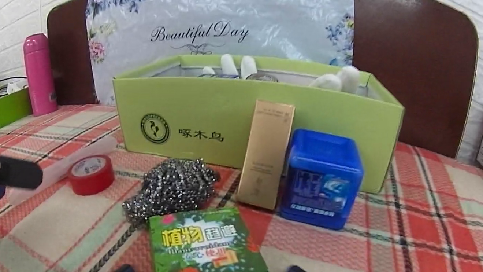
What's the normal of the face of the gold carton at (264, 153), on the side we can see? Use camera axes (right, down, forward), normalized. [-0.19, -0.11, -0.98]
